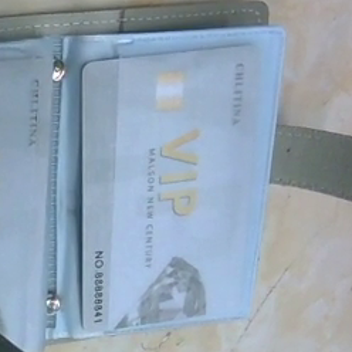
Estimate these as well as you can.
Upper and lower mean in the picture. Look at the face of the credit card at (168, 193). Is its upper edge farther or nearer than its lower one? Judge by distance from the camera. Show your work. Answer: Normal (right, down, forward): (0.57, 0.25, -0.78)
Result: nearer
